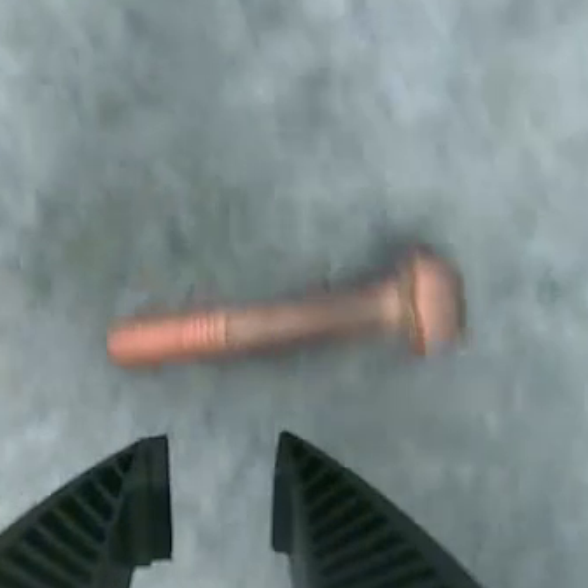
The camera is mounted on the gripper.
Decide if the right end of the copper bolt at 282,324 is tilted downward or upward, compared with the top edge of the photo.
up
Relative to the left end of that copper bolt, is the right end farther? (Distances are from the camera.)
no
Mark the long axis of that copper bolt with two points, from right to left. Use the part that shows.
463,296 and 108,350
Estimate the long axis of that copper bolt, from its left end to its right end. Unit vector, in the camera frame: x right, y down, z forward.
(0.92, -0.16, -0.35)
